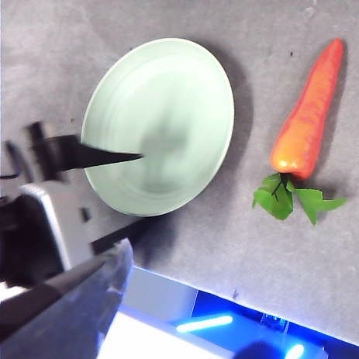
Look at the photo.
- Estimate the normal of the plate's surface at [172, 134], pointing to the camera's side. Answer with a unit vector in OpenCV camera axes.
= x=-0.57, y=-0.15, z=-0.81
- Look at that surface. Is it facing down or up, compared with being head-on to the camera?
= up
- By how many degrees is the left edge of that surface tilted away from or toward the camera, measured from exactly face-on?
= away by 37 degrees
